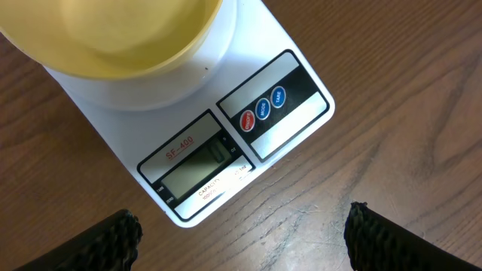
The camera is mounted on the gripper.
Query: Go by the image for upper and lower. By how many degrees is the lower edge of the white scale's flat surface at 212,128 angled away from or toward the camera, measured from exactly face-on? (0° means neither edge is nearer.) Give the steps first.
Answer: Normal (right, down, forward): [0.09, 0.06, -0.99]
Result: away by 2 degrees
